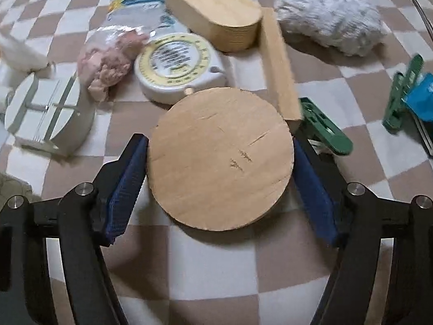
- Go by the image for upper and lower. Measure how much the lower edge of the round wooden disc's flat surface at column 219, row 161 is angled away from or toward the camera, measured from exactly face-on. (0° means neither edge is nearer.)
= 12 degrees toward
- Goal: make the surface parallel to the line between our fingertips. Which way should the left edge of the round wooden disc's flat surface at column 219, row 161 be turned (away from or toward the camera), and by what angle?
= Turn it 10 degrees toward the camera
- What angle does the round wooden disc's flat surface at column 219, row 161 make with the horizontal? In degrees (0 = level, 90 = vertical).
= 12 degrees
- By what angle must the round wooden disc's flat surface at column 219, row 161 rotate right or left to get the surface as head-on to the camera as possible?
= Turn it 10 degrees right
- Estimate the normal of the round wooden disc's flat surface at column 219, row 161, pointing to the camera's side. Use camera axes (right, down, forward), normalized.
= [-0.18, -0.21, -0.96]
